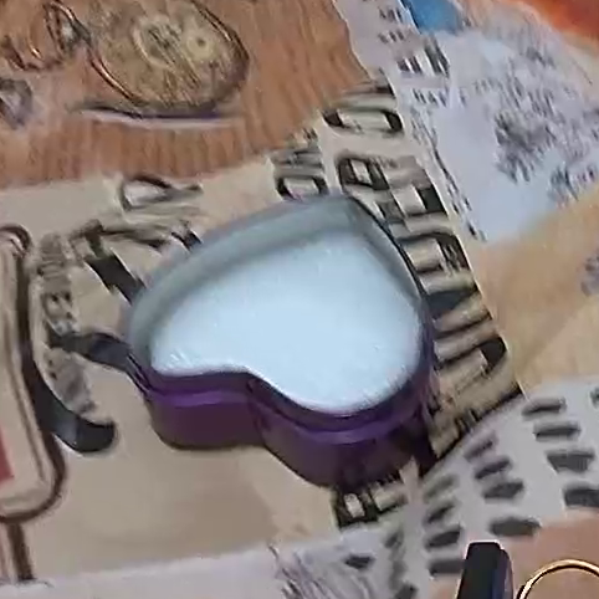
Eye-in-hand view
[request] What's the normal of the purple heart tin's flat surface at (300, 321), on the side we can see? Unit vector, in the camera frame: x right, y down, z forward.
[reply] (-0.12, -0.77, -0.63)
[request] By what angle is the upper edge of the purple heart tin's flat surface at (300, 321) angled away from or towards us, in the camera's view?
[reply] 49° away
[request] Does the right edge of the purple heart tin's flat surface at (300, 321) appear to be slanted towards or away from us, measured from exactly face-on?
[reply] Towards
